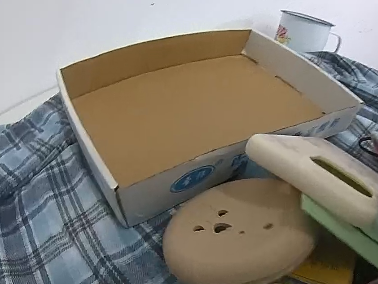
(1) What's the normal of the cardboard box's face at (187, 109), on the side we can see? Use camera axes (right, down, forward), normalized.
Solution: [0.05, -0.76, -0.65]
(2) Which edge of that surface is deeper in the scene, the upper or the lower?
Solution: the upper edge
